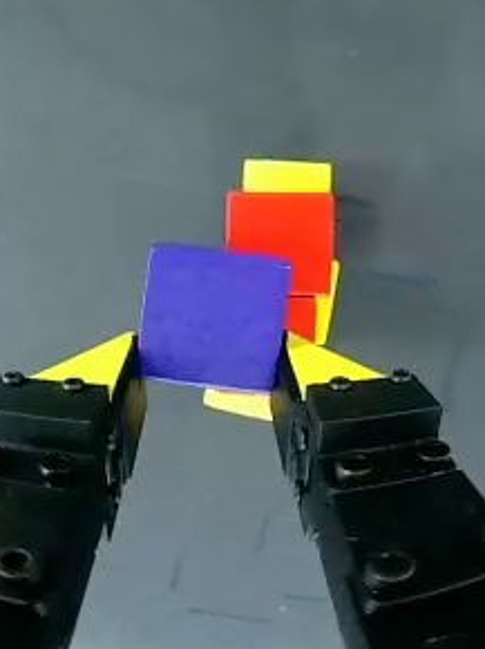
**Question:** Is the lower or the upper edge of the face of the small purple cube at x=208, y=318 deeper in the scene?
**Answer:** lower

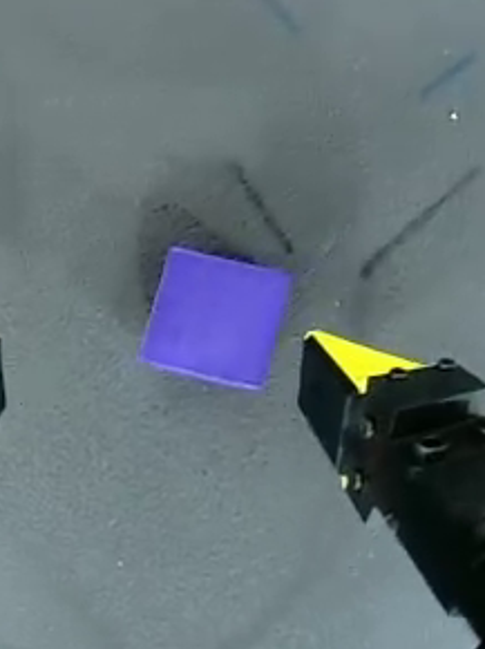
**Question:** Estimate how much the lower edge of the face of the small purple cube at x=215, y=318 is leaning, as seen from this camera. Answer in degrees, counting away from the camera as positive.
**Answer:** 5

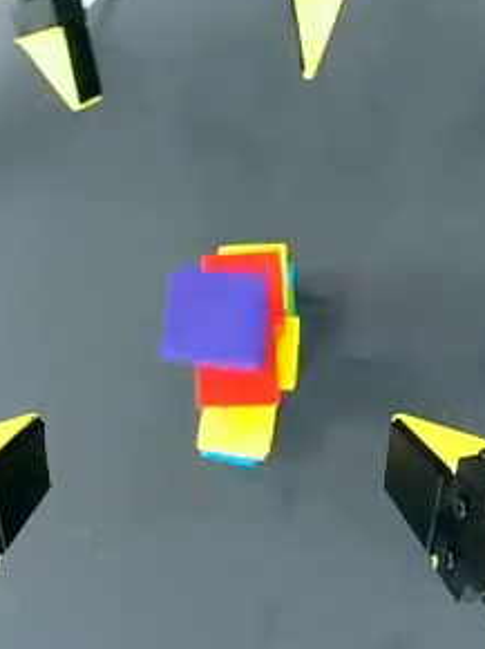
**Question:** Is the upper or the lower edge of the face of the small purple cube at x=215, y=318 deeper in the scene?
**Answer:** upper

